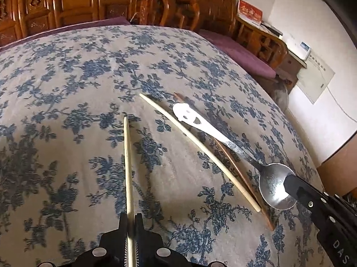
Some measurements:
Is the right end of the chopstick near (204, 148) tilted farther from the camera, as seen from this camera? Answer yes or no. no
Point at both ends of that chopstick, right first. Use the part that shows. (259, 211) and (139, 93)
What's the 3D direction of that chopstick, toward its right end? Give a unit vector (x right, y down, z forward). (0.71, 0.64, -0.29)
